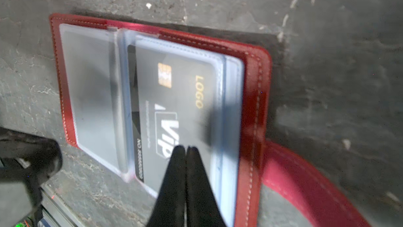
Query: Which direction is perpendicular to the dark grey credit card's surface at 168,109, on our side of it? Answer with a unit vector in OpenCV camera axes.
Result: x=-0.50, y=0.47, z=-0.73
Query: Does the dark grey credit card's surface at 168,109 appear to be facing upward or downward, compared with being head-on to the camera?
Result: downward
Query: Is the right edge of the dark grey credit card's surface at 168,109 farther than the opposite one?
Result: no
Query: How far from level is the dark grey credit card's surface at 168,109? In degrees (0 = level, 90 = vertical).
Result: 1 degree
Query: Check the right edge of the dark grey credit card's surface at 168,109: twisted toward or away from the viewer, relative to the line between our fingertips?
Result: toward the viewer
